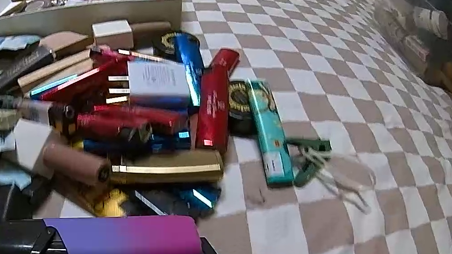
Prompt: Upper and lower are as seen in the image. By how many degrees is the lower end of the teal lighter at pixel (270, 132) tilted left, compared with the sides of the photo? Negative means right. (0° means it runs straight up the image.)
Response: -14

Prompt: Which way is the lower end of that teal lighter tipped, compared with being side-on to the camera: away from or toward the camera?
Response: Toward the camera.

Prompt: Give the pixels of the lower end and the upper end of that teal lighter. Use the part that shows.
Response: (282, 186) and (254, 78)

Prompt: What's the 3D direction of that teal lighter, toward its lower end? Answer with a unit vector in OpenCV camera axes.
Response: x=0.18, y=0.88, z=-0.43

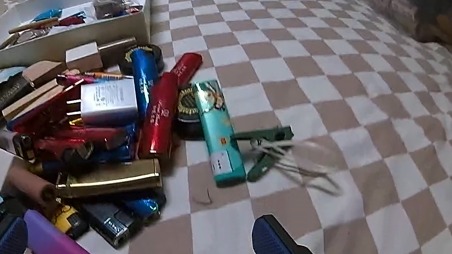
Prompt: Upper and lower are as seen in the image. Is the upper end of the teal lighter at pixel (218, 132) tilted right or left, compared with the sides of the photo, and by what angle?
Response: 14 degrees left.

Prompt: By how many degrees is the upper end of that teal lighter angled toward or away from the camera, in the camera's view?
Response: 26 degrees away from the camera.

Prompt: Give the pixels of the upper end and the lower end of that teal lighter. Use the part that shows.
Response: (204, 80) and (230, 184)

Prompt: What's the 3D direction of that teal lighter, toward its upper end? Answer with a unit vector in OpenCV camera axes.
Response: x=-0.24, y=-0.87, z=0.44

